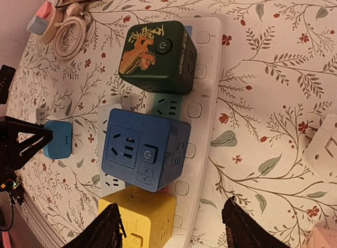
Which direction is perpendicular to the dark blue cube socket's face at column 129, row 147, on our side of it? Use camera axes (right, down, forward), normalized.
x=-0.37, y=-0.06, z=-0.93
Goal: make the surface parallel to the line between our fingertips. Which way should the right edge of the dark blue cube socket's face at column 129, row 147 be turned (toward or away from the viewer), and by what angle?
Turn it away from the viewer by 21 degrees.
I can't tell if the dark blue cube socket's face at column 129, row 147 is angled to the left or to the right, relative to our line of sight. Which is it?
To the left.
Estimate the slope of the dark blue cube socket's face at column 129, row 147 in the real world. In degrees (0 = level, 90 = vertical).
0 degrees.
